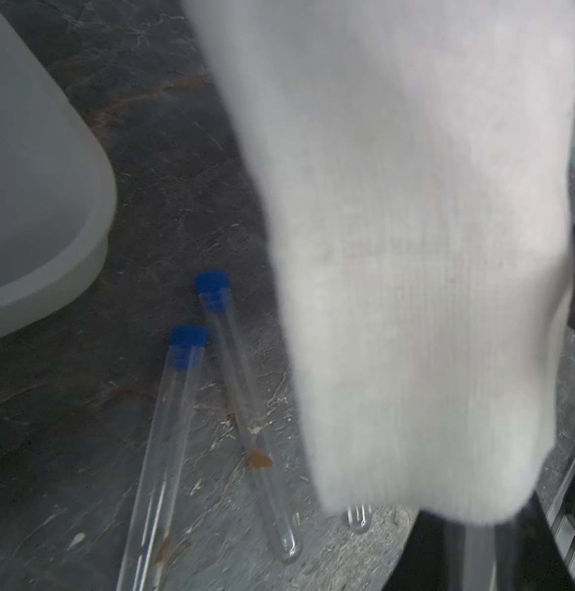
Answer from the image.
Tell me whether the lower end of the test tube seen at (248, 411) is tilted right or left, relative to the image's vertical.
Right

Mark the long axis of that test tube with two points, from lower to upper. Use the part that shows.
(291, 561) and (208, 272)

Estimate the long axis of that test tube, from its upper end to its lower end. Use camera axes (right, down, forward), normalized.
[0.27, 0.94, -0.21]

